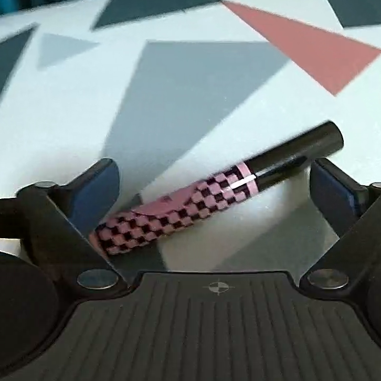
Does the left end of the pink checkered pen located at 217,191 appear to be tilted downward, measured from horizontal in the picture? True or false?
True.
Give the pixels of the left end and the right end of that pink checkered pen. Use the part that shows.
93,246 and 339,128
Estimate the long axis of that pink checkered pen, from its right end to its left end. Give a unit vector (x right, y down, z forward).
x=-0.90, y=0.42, z=-0.06
